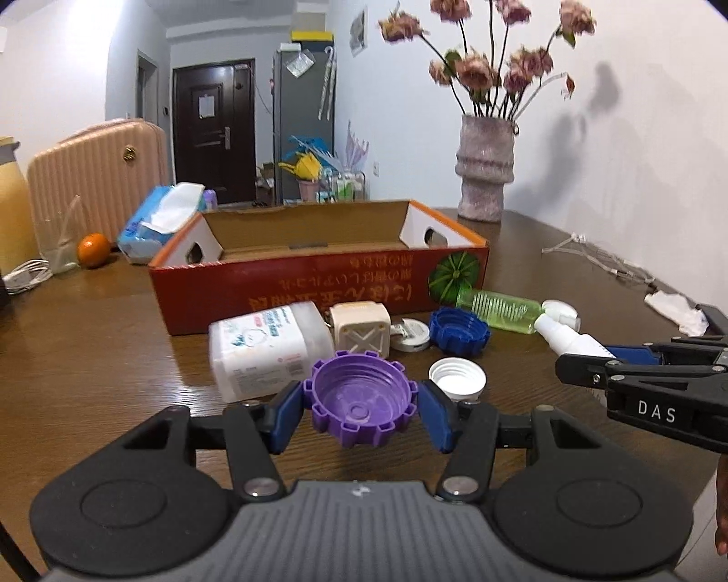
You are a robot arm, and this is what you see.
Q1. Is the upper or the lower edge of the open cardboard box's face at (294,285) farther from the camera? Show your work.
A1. Normal (right, down, forward): [0.24, 0.47, -0.85]
Result: Lower.

